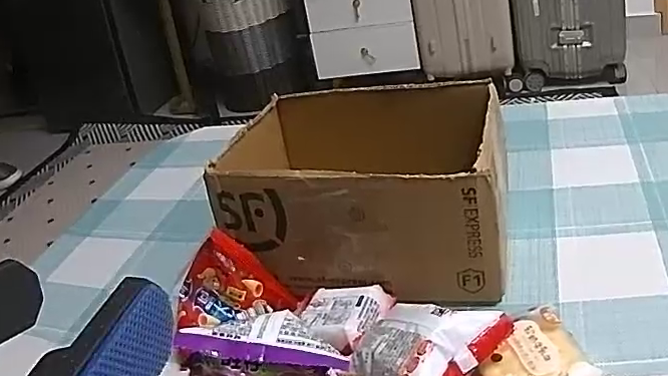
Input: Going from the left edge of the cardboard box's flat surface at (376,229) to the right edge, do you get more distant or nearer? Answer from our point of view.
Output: Nearer.
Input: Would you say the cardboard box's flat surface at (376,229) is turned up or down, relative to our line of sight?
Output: Down.
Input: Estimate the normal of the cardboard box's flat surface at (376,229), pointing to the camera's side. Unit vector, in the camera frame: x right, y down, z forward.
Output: (-0.32, 0.48, -0.81)
